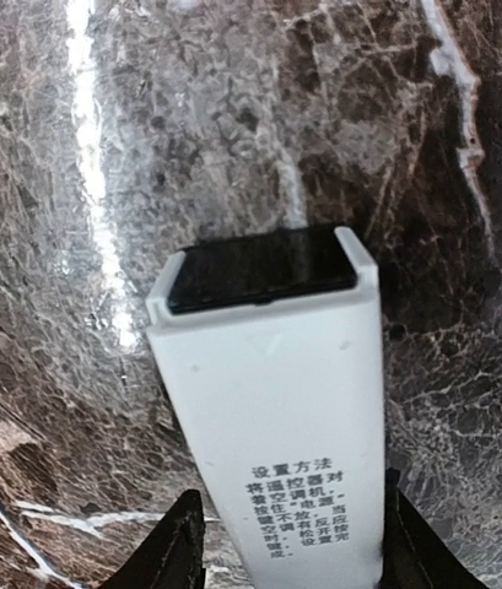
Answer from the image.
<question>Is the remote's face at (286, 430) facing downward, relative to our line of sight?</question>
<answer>yes</answer>
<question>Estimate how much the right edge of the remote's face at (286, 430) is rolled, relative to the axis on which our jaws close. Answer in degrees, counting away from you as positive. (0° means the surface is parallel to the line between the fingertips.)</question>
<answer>3</answer>
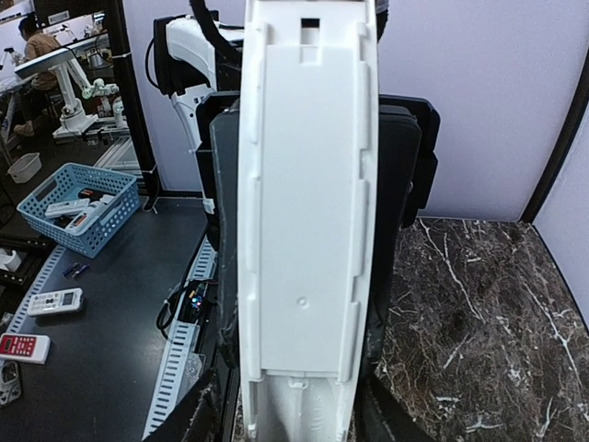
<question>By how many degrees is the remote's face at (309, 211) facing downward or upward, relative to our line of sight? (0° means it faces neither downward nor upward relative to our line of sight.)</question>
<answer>4 degrees down</answer>
